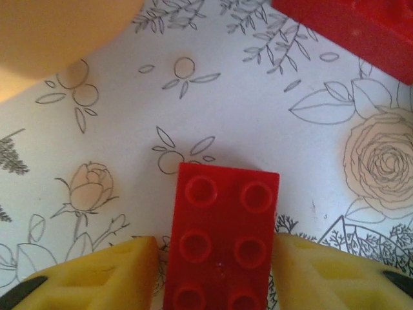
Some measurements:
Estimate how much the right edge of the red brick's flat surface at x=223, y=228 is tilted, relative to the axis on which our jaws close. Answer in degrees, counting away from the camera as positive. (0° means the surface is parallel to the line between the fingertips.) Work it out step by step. Normal (right, down, forward): [0.00, -0.01, -1.00]
Line between the fingertips: [1.00, -0.02, -0.02]
Result: 1
